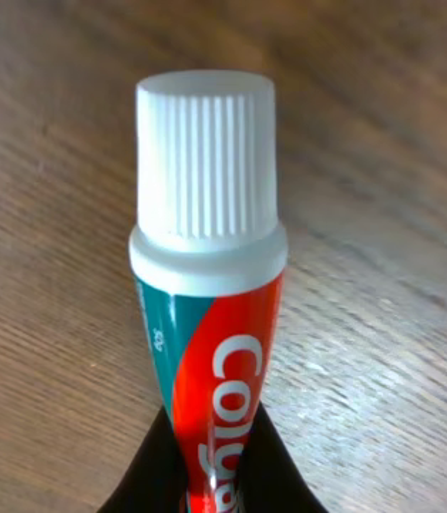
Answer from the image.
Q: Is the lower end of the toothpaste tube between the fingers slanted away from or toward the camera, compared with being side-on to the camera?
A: Away from the camera
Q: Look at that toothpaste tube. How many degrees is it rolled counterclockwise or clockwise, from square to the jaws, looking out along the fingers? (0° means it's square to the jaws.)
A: Counterclockwise by 2°
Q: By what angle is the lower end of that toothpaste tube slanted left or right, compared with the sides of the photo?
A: Right by 2°
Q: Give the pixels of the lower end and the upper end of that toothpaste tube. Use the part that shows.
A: (216, 512) and (199, 71)
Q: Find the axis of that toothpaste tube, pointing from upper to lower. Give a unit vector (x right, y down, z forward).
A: (0.02, 0.88, 0.47)
